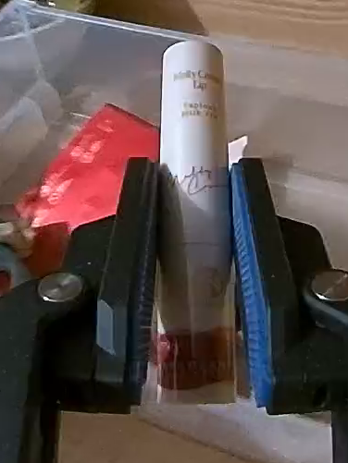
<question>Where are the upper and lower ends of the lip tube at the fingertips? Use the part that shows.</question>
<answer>197,41 and 194,402</answer>
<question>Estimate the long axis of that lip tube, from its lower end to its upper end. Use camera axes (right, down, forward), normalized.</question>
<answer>x=0.02, y=-0.95, z=0.30</answer>
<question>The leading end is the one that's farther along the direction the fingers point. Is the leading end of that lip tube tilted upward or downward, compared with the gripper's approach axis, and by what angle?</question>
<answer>Upward by 38 degrees</answer>
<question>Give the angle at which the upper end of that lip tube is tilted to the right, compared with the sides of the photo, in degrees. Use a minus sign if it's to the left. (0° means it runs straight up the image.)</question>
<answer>0</answer>
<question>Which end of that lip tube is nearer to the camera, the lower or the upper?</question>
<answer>The lower end</answer>
